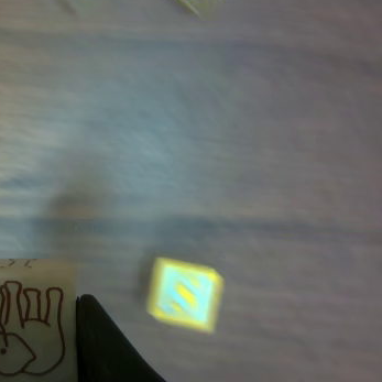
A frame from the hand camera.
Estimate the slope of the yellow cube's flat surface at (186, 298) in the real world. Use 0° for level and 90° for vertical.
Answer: 11°
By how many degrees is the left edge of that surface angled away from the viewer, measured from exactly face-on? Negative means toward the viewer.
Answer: -4
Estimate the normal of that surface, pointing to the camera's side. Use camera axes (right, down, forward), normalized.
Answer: [0.10, -0.07, -0.99]
